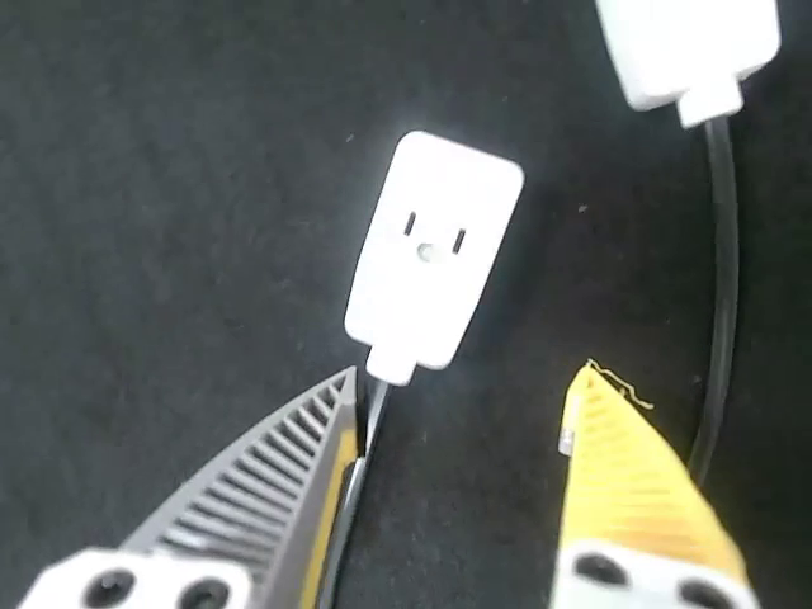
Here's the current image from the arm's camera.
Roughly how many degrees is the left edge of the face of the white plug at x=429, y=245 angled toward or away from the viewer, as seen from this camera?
7° away from the viewer

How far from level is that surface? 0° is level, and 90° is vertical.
1°

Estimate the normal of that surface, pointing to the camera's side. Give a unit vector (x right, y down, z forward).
[-0.16, 0.09, -0.98]

